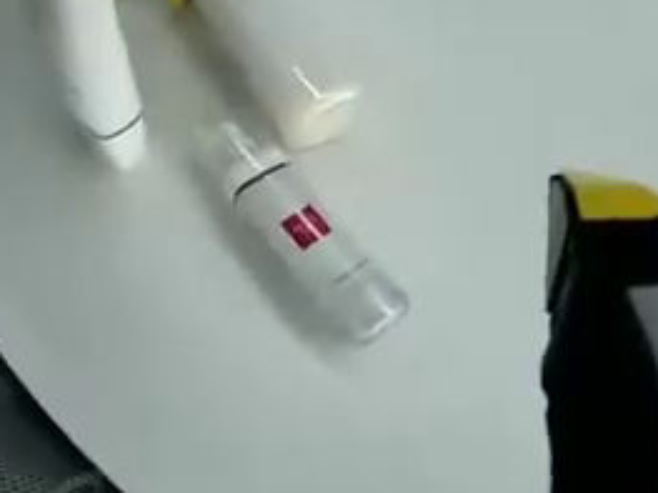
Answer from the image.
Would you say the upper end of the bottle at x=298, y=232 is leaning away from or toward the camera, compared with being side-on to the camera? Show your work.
Ends: upper x=219, y=126; lower x=381, y=332
Axis, lower to upper (right, down, forward): x=-0.60, y=-0.77, z=0.21
Result: Away from the camera
